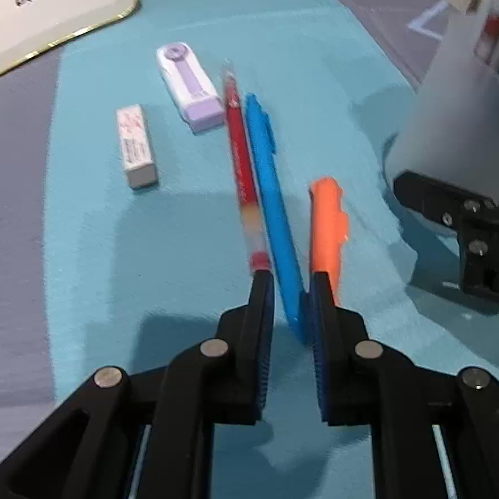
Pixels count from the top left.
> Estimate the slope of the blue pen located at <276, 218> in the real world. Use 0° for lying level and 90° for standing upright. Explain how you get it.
Ends: lower <303, 343>; upper <251, 93>
Axis, upper to lower (right, down, forward): (0.15, 0.92, -0.36)
Up: (0.01, -0.38, -0.93)
Result: 1°.
